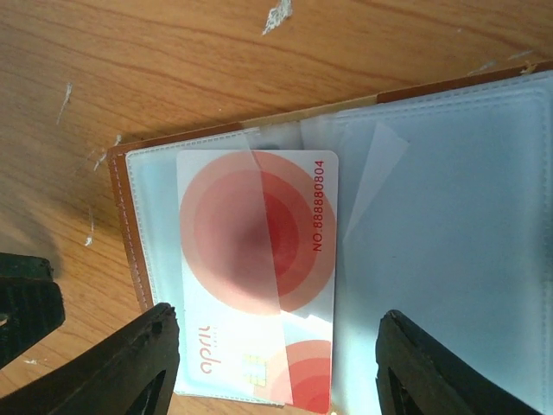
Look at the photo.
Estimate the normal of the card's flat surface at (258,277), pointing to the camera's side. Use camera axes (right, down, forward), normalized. x=-0.33, y=0.18, z=-0.93
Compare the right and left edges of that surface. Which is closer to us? Right.
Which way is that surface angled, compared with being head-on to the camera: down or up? Down.
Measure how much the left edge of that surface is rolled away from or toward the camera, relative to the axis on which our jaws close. Away by 18 degrees.
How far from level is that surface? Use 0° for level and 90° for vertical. 1 degree.
